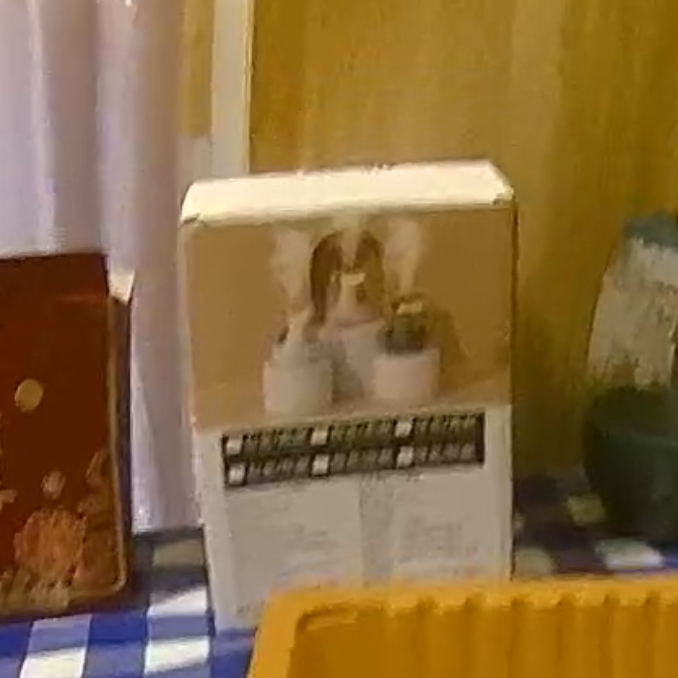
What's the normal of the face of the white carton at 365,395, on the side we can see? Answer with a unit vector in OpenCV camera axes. (0.05, 0.22, -0.97)
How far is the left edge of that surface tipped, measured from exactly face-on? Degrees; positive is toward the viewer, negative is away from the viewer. 4
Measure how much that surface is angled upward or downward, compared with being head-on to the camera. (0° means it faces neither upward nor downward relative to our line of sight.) down by 15°
